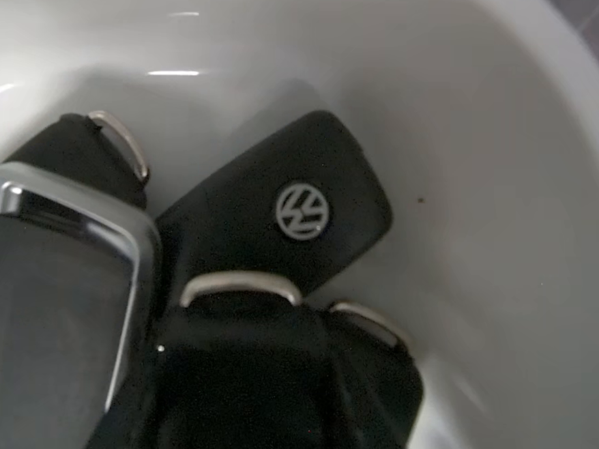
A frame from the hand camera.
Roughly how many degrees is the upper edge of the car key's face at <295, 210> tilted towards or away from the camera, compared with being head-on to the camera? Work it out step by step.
Normal (right, down, forward): (0.11, 0.09, -0.99)
Result: 3° towards the camera
